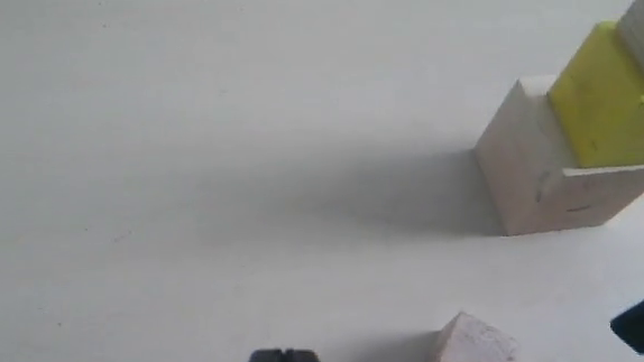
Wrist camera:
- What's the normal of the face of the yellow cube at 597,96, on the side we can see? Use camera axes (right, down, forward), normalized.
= x=-0.98, y=0.06, z=-0.20
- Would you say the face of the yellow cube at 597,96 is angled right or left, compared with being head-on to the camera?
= left
